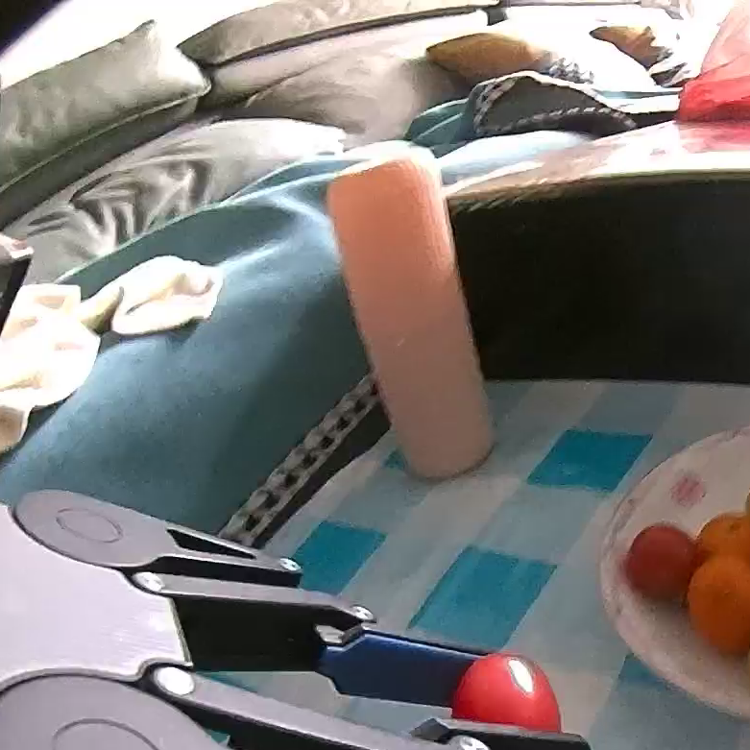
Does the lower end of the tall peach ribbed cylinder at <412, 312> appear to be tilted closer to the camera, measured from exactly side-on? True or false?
false
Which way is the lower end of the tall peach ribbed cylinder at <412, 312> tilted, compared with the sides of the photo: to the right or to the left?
to the right
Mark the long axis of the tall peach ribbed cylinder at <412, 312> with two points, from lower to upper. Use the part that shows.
<456, 474> and <378, 151>
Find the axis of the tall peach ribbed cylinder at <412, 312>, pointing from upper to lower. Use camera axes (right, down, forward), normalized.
(0.31, 0.88, 0.35)
